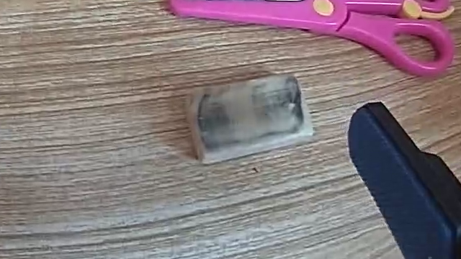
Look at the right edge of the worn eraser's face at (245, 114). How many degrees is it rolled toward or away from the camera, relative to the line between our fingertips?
Away from the camera by 4°.
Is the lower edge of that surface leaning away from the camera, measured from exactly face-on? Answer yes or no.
No.
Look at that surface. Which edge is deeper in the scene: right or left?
The right edge.
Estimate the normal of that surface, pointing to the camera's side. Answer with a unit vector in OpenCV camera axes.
x=0.20, y=-0.33, z=-0.92
